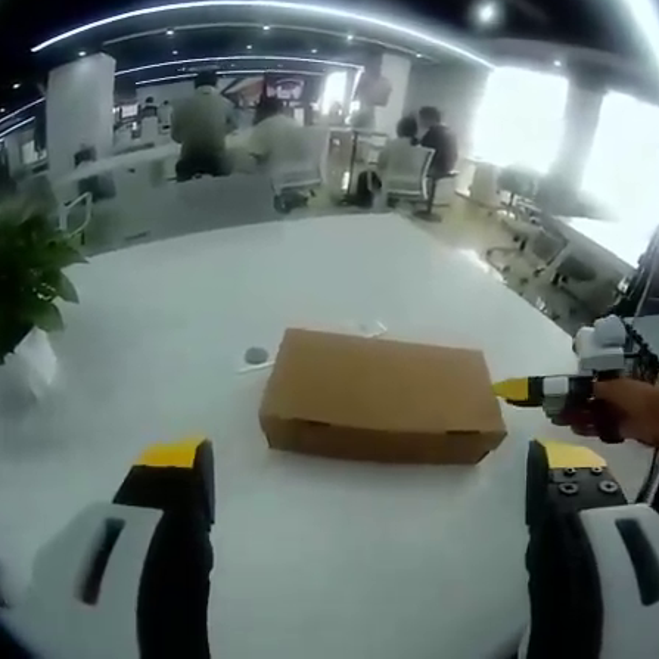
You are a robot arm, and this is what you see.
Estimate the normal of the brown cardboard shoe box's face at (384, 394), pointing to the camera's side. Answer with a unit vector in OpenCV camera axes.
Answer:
x=0.05, y=-0.75, z=-0.66
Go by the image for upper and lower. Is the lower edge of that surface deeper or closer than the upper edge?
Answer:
Closer
